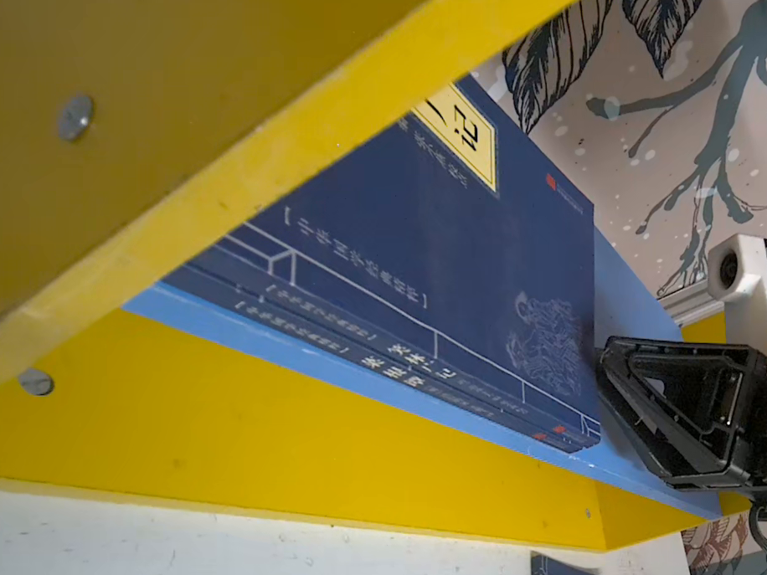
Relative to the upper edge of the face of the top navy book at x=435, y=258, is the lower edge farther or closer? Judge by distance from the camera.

Closer

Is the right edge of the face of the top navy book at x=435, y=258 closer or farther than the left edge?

Farther

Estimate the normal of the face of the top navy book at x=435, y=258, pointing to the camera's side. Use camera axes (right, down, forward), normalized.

(0.69, -0.34, -0.64)

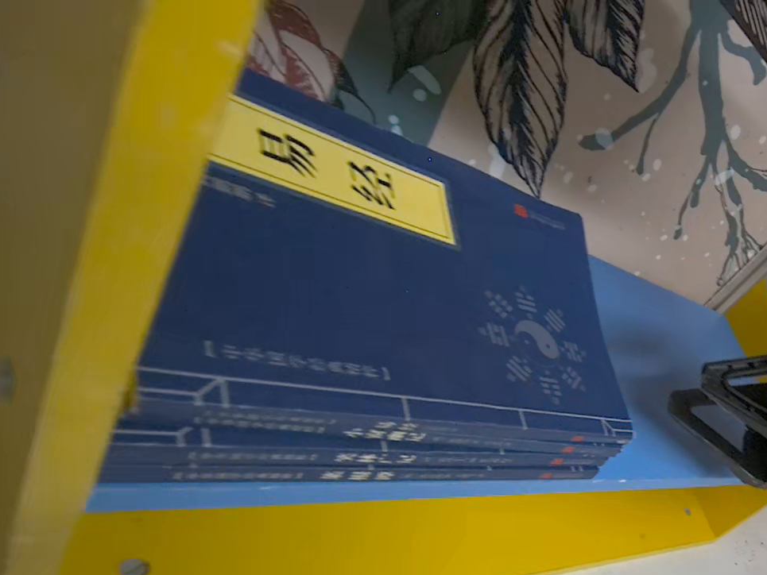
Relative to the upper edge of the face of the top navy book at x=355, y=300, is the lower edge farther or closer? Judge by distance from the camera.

Closer

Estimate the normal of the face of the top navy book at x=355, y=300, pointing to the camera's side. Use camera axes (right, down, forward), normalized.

(0.44, -0.58, -0.69)

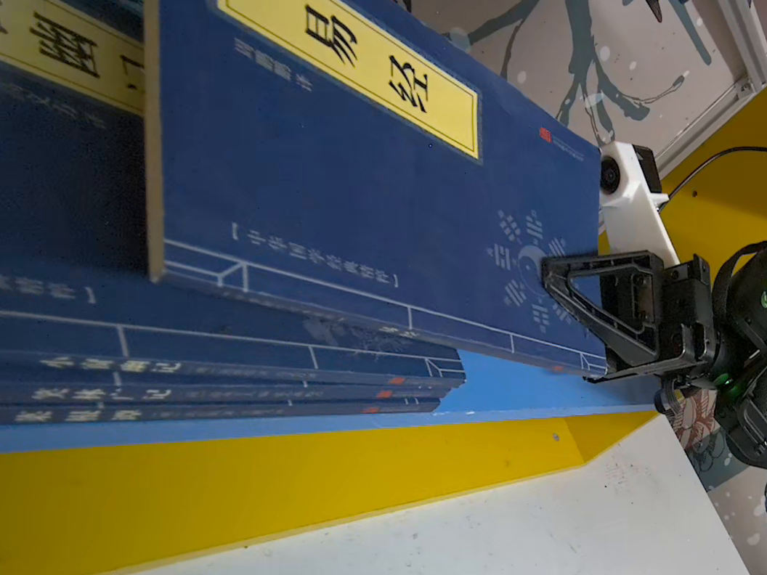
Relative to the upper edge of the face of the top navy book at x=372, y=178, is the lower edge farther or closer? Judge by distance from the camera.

Closer

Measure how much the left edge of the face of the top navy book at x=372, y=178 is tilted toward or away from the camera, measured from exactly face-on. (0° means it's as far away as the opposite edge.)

34 degrees toward

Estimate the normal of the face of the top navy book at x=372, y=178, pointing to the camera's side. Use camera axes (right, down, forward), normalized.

(0.51, -0.23, -0.83)

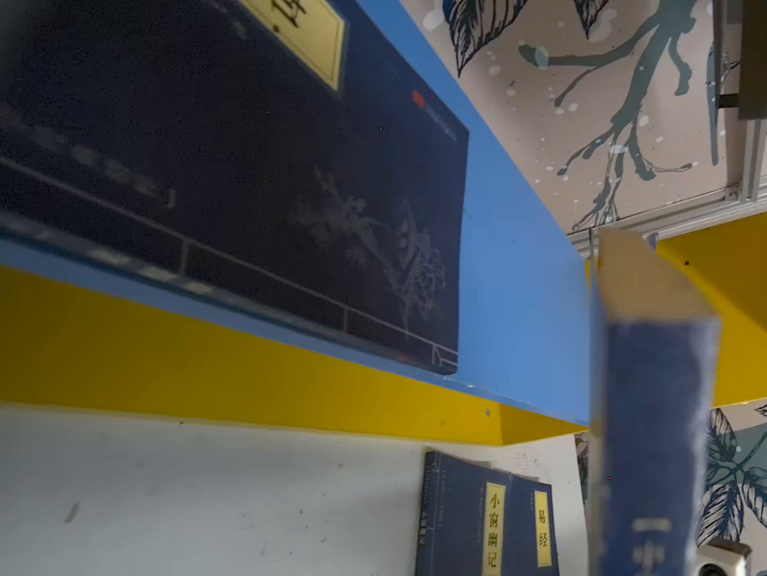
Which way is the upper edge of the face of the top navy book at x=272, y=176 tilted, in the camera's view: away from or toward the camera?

Away

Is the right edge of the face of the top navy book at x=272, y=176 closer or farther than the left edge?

Farther

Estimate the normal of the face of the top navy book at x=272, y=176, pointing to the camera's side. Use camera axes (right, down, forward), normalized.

(0.73, -0.19, -0.65)

